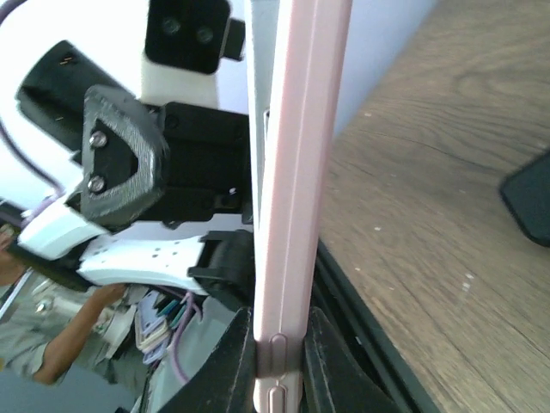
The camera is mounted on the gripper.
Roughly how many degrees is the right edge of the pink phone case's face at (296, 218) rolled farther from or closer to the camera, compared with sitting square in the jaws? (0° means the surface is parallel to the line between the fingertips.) Farther from the camera by 4 degrees.
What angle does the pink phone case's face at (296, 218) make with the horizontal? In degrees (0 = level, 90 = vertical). 81 degrees.
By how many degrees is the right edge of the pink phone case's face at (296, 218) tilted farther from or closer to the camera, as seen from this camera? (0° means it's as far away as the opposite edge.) Farther from the camera by 7 degrees.
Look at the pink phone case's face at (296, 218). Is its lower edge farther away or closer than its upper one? Farther away.
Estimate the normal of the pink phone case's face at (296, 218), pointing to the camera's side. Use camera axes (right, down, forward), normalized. [0.06, 0.26, -0.96]
